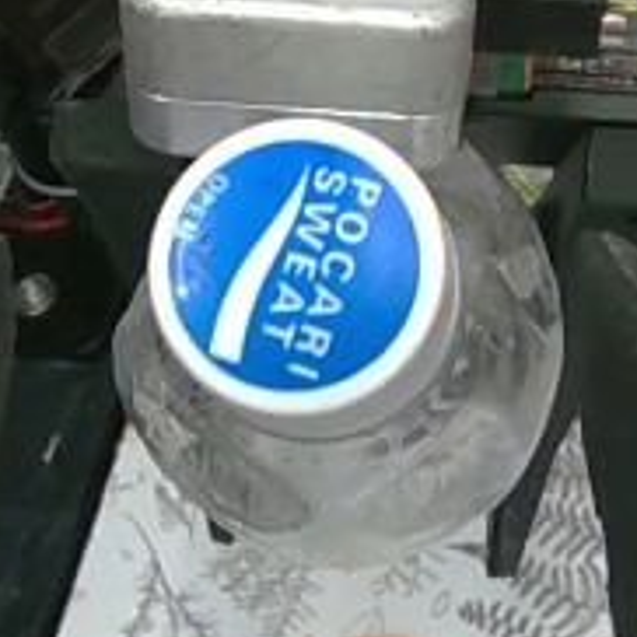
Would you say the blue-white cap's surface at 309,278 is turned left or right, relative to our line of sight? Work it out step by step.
Normal (right, down, forward): (-0.14, -0.22, -0.96)
Result: left

